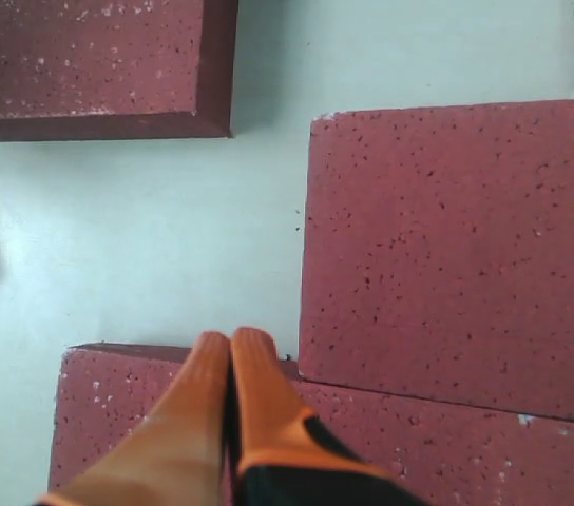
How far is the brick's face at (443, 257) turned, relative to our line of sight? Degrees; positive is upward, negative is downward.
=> 4
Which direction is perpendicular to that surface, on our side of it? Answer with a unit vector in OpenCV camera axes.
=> (-0.25, -0.08, -0.96)
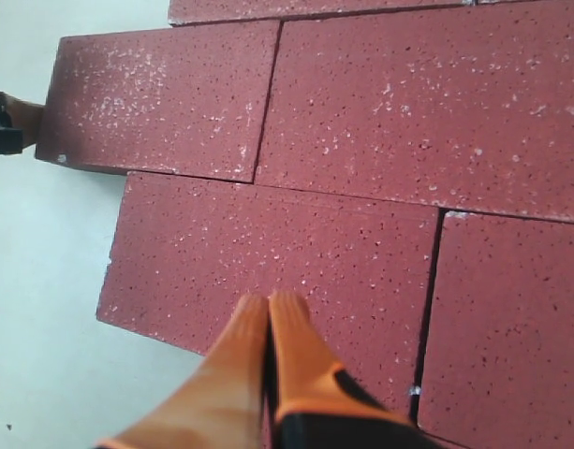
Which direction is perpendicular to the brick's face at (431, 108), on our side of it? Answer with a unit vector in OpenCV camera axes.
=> (-0.44, -0.12, -0.89)
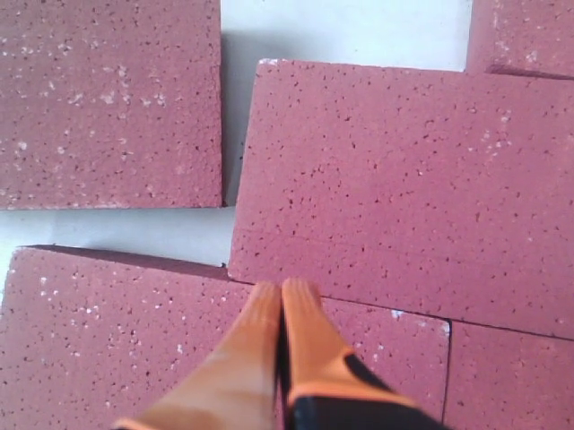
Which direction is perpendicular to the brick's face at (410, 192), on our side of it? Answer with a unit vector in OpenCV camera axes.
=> (-0.14, -0.05, -0.99)
